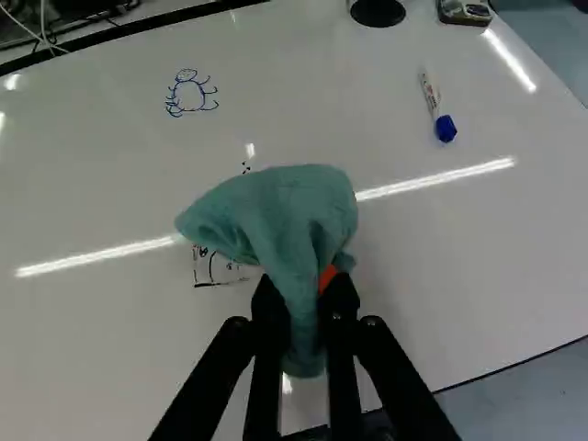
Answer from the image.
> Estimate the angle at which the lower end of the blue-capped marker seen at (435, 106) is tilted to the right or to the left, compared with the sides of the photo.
22° to the right.
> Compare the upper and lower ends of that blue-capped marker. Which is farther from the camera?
The upper end.
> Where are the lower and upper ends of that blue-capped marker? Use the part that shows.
(449, 141) and (420, 69)
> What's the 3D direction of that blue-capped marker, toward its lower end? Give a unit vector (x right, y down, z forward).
(0.03, 0.91, -0.42)
